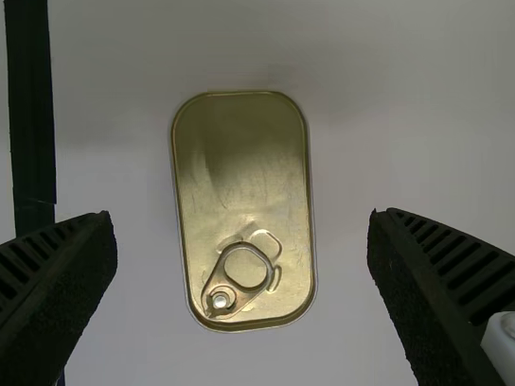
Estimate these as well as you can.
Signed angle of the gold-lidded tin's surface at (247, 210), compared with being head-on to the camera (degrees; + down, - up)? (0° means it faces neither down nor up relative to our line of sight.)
10
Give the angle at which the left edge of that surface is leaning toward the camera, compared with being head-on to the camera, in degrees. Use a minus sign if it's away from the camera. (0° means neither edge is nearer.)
3
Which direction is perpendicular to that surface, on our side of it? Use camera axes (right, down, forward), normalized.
[0.07, 0.13, -0.99]
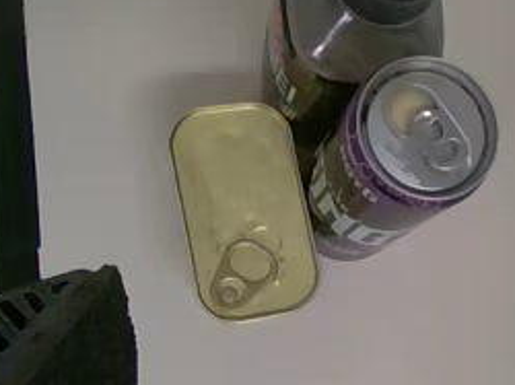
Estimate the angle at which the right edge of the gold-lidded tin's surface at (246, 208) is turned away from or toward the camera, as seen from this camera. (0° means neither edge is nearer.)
Away by 3°.
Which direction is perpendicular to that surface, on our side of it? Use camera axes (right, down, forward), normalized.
[0.06, -0.18, -0.98]
